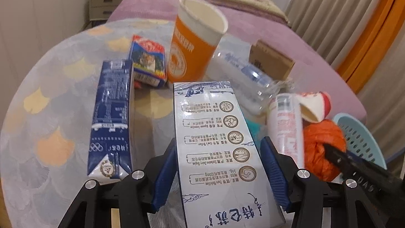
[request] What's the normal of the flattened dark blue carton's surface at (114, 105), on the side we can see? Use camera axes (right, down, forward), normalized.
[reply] (0.16, -0.60, -0.79)
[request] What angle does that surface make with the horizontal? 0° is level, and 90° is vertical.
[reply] 4°
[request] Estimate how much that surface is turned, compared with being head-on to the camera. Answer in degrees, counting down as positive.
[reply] -41
